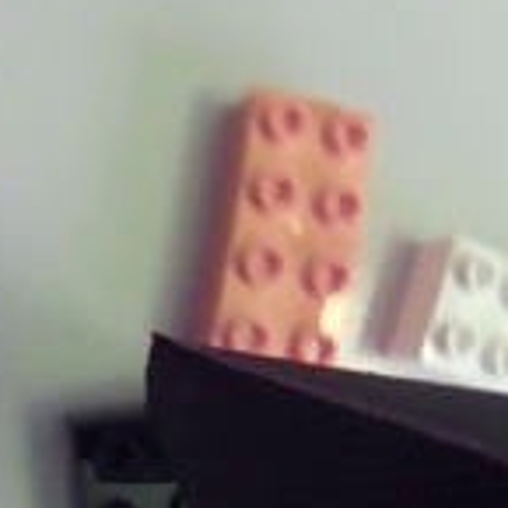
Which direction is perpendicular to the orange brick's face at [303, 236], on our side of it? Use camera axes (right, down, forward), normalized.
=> (0.29, -0.06, -0.96)
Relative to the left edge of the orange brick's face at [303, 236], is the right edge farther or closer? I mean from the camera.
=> Farther.
